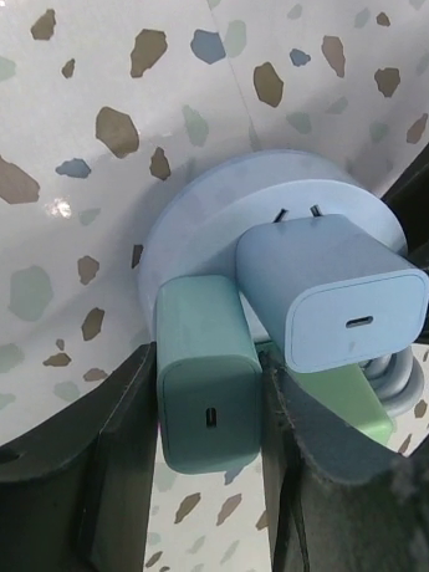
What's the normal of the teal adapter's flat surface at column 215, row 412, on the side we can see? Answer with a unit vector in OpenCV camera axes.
[0.16, 0.38, -0.91]
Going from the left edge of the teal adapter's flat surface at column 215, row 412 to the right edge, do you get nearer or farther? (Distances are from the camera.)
Farther.
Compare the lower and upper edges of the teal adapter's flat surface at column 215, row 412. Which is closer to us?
Upper.
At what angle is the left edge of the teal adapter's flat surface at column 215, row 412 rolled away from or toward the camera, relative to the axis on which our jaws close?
11° toward.
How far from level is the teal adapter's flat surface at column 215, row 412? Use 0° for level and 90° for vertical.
23°.
